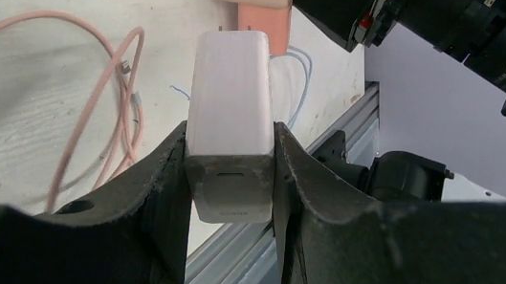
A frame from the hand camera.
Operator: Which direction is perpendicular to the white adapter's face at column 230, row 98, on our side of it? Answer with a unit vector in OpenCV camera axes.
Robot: [-0.04, -0.44, -0.90]
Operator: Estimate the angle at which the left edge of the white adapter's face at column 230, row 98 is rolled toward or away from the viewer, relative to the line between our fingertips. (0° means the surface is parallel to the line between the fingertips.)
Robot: 3° away
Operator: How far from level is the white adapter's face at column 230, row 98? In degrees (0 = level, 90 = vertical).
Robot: 68°
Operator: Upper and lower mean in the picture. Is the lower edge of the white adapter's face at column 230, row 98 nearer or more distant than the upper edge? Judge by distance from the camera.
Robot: nearer
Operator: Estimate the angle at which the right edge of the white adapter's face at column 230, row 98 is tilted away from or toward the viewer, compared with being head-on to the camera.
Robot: 6° toward
